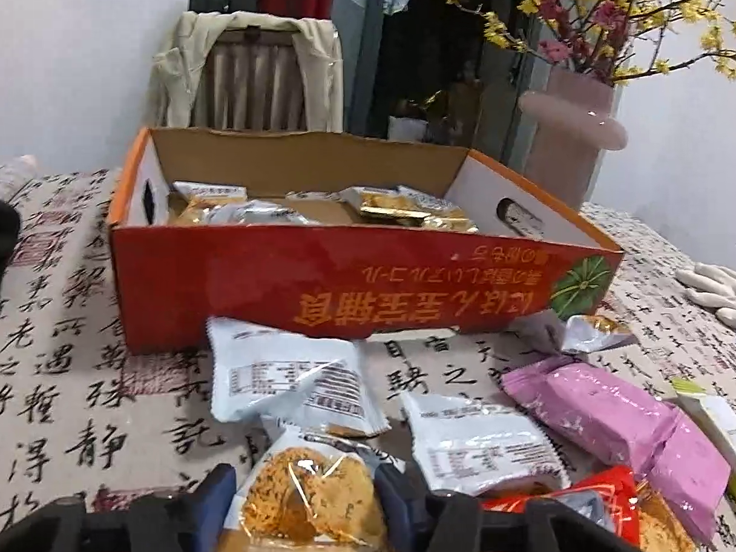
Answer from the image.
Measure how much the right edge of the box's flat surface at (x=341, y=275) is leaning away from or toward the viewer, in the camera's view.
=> away from the viewer by 20 degrees
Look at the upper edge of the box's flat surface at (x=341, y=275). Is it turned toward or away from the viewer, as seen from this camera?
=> toward the viewer
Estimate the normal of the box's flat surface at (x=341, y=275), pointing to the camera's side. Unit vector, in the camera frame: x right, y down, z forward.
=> x=0.33, y=0.55, z=-0.77
